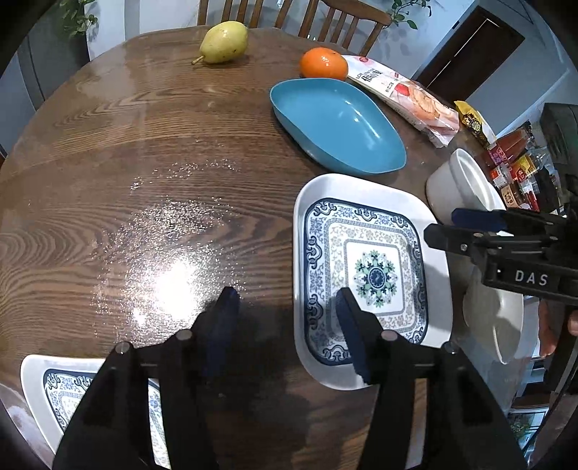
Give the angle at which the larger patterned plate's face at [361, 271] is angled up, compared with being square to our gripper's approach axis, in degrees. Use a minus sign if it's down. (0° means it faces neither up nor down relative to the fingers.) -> 35
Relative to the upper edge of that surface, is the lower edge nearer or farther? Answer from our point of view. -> nearer
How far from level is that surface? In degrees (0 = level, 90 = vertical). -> 1 deg
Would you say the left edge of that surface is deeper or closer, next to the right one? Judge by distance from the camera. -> closer
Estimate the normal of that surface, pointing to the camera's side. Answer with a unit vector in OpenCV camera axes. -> (0.29, -0.33, -0.90)
